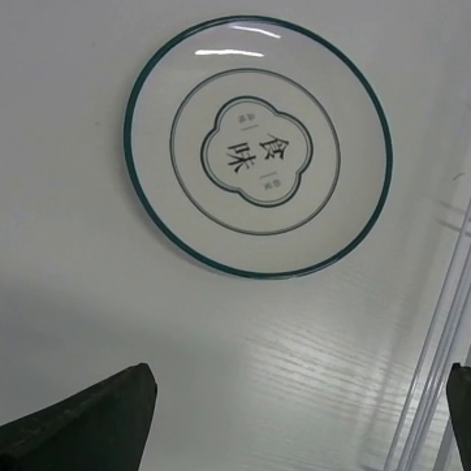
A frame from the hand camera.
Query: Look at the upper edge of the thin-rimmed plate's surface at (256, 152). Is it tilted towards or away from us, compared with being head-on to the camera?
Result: Away
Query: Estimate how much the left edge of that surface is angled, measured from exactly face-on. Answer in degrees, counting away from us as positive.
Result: -10
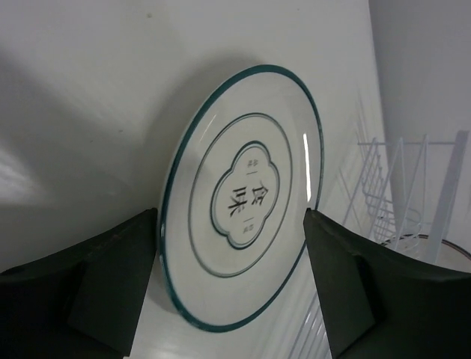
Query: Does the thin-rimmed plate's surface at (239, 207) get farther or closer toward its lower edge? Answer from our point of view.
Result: Farther
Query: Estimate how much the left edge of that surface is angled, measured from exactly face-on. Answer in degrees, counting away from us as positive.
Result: -53
